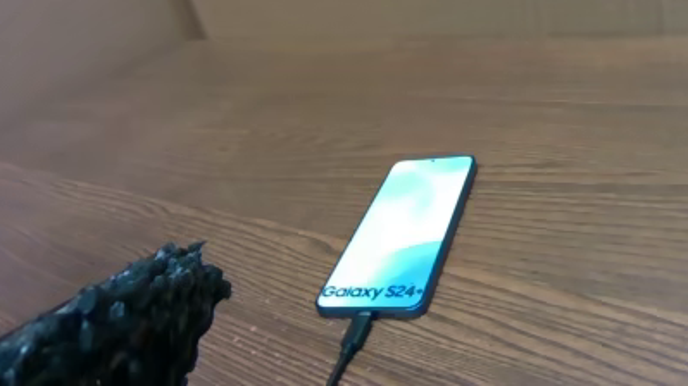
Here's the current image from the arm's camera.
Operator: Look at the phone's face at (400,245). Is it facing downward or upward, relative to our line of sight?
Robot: upward
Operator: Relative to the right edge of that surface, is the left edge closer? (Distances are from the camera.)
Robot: no
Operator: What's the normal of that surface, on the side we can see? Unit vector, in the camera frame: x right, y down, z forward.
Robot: [-0.34, -0.79, -0.51]
